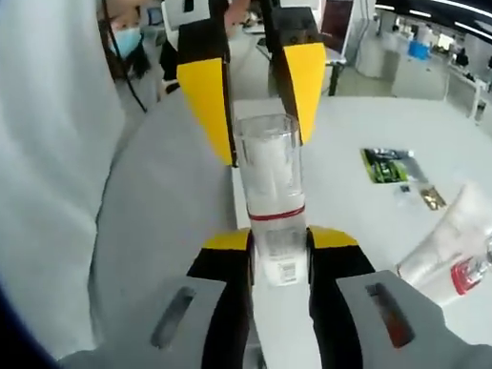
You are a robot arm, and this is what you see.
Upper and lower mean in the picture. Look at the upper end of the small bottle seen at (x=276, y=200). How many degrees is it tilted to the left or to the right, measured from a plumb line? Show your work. Ends: upper (x=265, y=115); lower (x=287, y=284)
Axis, lower to upper (right, down, forward): x=-0.16, y=-0.85, z=-0.51
Up: x=-0.06, y=-0.66, z=-0.75
Result: Left by 10 degrees.
